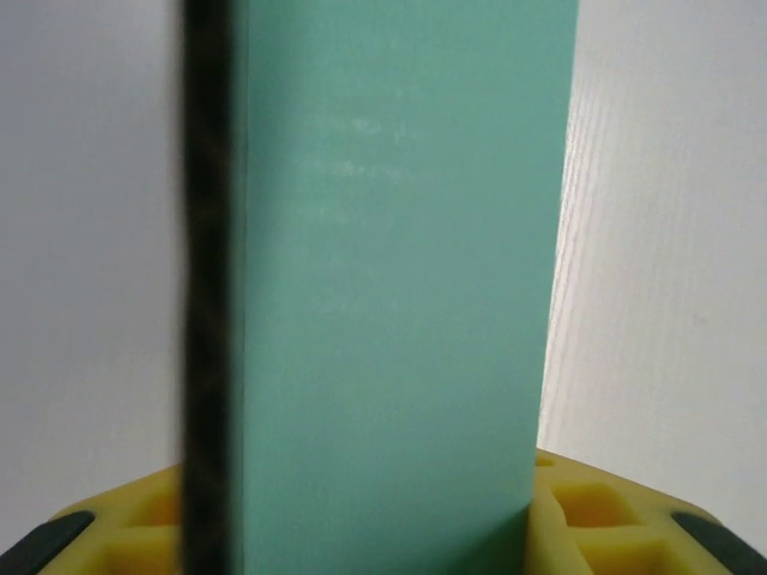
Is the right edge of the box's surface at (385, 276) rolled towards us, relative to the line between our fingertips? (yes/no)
no
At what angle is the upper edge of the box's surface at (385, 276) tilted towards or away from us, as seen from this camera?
5° towards us
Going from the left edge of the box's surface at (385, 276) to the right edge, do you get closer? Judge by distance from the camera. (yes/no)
no
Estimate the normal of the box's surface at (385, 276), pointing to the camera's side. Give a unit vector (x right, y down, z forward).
[0.23, 0.11, -0.97]
